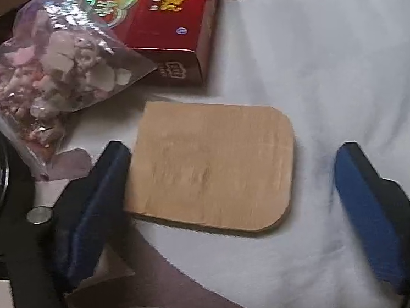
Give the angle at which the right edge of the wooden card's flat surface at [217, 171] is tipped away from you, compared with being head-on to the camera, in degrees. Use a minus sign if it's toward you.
-7
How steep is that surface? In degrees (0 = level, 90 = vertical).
4°
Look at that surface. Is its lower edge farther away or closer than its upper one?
closer
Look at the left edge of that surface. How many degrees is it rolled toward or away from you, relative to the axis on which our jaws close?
away by 5°
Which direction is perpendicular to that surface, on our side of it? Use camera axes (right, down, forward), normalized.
x=-0.15, y=-0.26, z=-0.95
